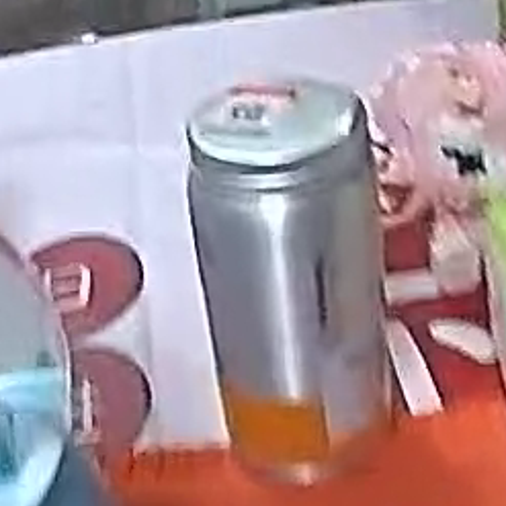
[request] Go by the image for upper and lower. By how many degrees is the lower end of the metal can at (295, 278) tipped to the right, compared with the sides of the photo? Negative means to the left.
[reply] 7
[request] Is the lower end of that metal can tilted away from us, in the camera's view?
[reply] yep
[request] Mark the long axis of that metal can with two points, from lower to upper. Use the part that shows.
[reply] (319, 477) and (272, 79)
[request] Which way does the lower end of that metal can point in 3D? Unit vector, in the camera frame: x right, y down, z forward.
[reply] [0.13, 0.88, 0.46]
